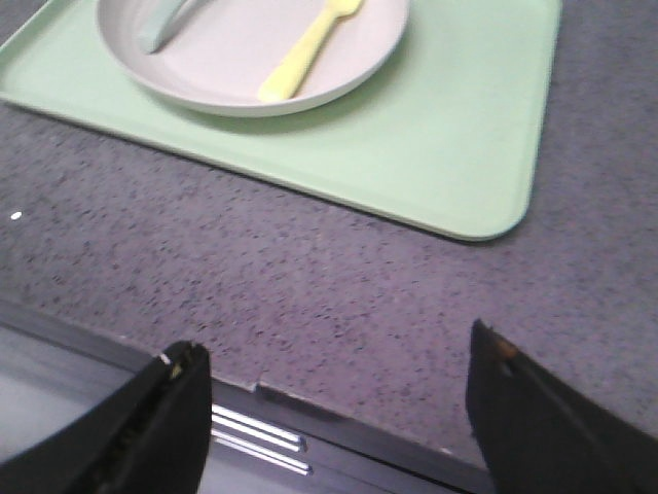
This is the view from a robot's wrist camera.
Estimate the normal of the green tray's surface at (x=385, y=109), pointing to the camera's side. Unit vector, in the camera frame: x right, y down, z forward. (0.00, -0.49, -0.87)
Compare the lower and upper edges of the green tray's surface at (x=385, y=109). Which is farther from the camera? upper
